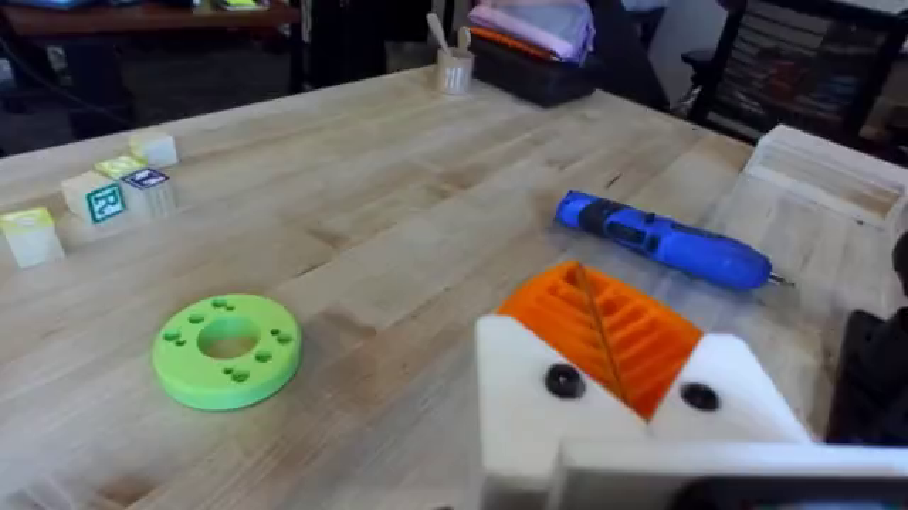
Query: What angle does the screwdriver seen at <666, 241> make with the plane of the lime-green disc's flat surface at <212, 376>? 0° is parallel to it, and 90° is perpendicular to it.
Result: 0 degrees
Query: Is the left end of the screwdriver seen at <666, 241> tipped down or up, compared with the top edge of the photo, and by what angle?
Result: Up by 21 degrees
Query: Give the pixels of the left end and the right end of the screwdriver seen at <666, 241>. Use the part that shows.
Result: <560, 199> and <789, 289>
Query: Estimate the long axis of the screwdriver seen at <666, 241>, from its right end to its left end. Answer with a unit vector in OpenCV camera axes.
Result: (-0.86, -0.40, 0.31)
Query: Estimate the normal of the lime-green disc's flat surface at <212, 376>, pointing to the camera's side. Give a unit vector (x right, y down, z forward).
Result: (0.15, -0.79, -0.59)
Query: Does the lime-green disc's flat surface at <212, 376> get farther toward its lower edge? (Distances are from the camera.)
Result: Nope
